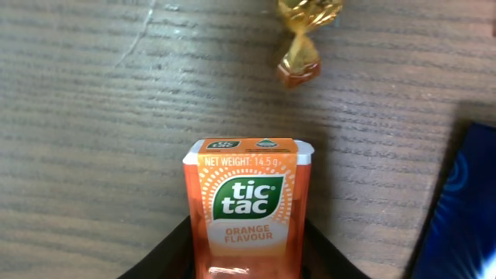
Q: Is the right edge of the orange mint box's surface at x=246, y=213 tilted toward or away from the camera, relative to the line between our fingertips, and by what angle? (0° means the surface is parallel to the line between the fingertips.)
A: away from the camera by 4°
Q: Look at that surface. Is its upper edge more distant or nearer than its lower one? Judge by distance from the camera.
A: nearer
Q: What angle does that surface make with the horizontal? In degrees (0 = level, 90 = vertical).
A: 1°
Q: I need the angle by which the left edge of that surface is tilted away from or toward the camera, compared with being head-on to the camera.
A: toward the camera by 1°
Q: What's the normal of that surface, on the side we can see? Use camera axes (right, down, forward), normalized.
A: [0.02, 0.25, -0.97]
